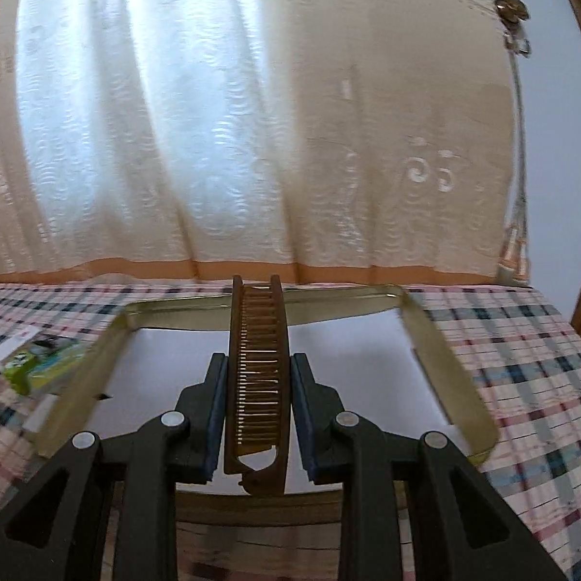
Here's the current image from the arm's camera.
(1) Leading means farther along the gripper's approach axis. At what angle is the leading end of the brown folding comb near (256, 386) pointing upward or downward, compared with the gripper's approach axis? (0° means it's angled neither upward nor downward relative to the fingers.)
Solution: 39° up
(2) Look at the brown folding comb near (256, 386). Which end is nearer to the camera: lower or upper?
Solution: Lower
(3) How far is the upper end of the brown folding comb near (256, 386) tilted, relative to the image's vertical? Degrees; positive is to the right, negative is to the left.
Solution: 3
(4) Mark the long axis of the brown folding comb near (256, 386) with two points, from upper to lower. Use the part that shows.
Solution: (261, 275) and (250, 495)
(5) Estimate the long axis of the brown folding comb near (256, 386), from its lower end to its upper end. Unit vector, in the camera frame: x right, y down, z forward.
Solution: x=-0.02, y=-0.82, z=0.57
